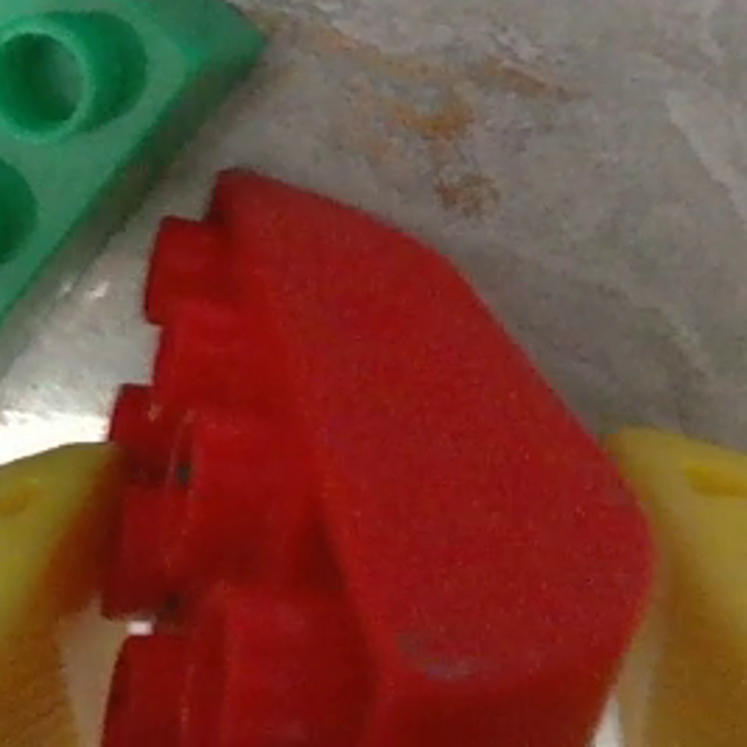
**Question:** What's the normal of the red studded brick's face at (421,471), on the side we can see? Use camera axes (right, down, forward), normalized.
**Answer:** x=0.23, y=-0.80, z=-0.55

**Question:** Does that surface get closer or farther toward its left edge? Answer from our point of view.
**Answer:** closer

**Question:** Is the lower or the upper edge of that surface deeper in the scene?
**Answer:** upper

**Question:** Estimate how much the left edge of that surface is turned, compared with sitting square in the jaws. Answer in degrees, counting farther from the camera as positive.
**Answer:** -14

